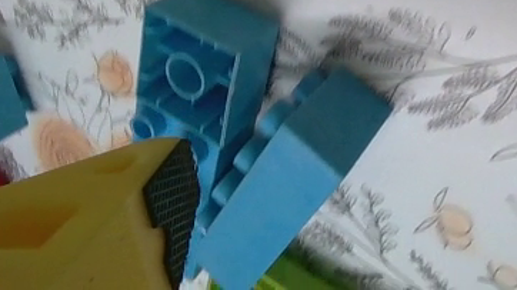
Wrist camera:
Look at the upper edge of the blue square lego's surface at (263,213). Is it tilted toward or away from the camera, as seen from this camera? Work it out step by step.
Normal (right, down, forward): x=-0.55, y=0.52, z=-0.65
Result: toward
